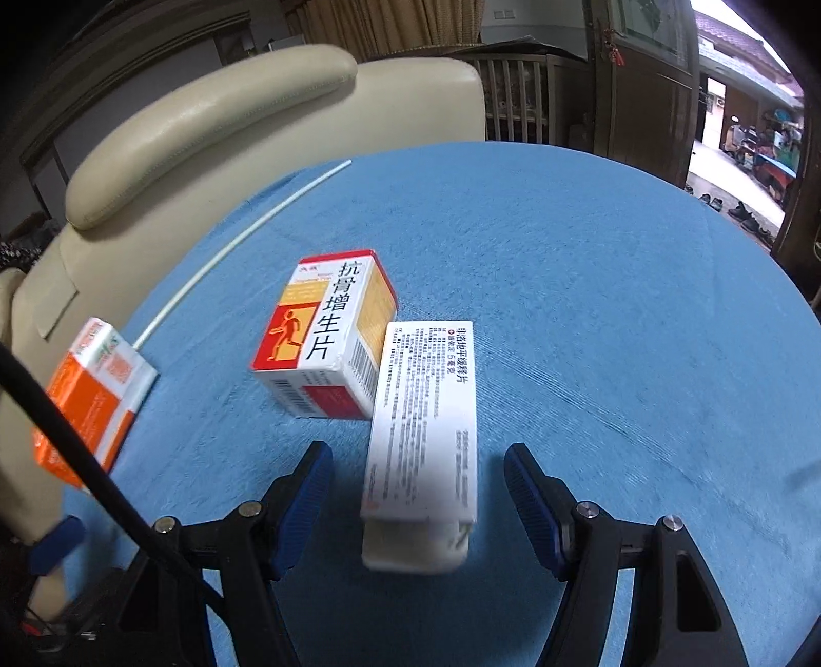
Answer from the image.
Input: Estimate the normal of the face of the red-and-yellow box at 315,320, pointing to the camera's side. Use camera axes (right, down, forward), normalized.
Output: [-0.16, -0.65, -0.74]
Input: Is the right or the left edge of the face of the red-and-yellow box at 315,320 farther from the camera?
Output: left
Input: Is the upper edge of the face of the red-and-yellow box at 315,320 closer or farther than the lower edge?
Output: farther
